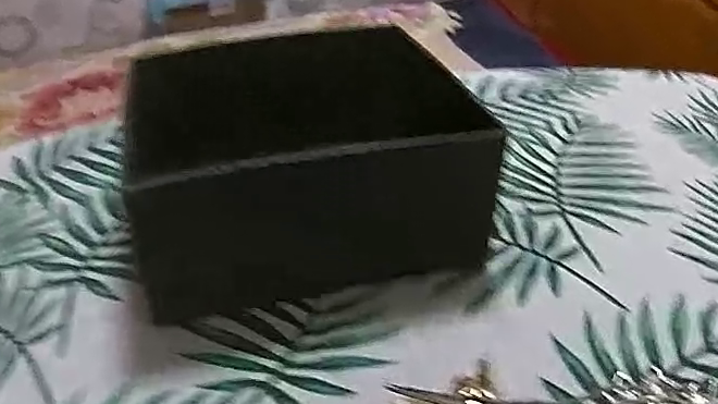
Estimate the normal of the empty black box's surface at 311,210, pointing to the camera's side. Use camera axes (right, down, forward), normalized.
(0.27, 0.53, -0.80)
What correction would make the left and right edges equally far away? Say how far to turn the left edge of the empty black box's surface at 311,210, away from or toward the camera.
Turn it 15 deg away from the camera.
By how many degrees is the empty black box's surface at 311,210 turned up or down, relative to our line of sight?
34 deg down.
